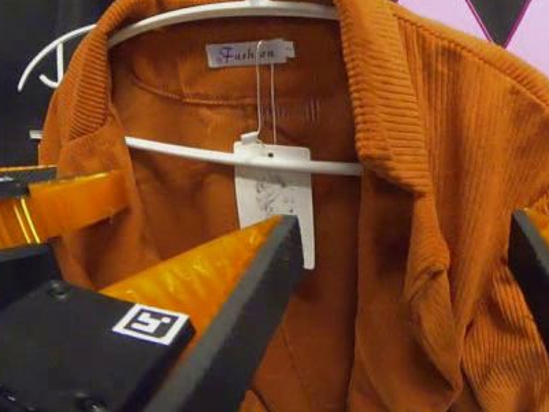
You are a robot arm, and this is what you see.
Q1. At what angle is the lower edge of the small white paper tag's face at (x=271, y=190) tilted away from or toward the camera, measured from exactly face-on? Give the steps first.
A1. Normal (right, down, forward): x=-0.41, y=0.35, z=-0.84
Result: 20 deg away from the camera

